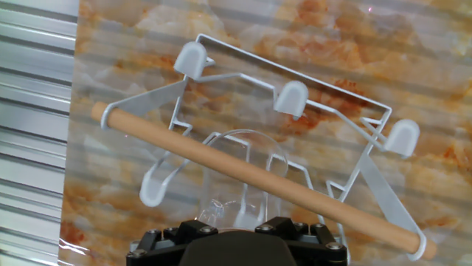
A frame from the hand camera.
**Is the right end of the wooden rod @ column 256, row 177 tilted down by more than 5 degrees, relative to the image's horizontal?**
Yes

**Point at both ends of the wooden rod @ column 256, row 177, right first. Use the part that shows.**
column 419, row 245 and column 109, row 115

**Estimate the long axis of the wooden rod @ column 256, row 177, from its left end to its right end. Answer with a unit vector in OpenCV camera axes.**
[0.92, 0.38, -0.06]

